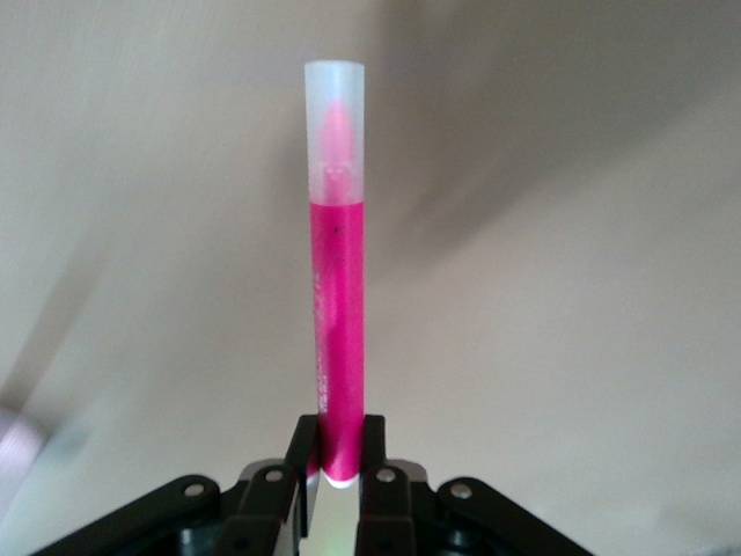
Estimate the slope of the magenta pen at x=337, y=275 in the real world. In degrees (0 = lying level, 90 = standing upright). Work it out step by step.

Ends: lower x=342, y=487; upper x=333, y=61
Axis, upper to lower (right, down, forward): (0.00, 0.97, 0.25)
Up: (0.04, 0.65, -0.76)
Result: 26 degrees

